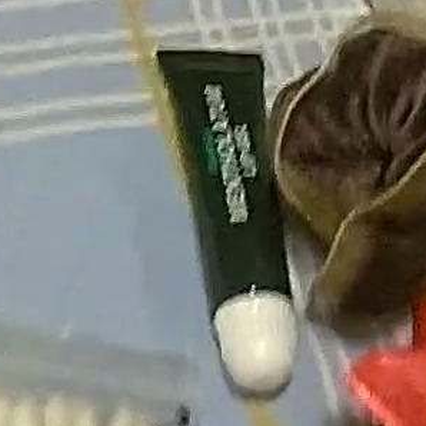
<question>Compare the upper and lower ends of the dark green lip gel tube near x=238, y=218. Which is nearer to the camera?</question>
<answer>the lower end</answer>
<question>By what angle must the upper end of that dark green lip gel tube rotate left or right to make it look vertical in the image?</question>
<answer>turn it 9° right</answer>
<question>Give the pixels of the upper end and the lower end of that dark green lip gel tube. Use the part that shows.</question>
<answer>x=207, y=40 and x=264, y=396</answer>
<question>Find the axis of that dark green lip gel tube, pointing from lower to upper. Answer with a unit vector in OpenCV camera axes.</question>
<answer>x=-0.12, y=-0.82, z=0.56</answer>
